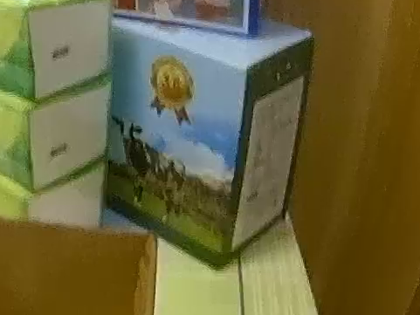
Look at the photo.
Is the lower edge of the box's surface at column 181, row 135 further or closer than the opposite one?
further
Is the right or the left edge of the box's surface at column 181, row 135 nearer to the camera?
right
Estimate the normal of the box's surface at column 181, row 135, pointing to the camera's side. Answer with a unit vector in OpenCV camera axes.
x=-0.55, y=0.35, z=-0.76
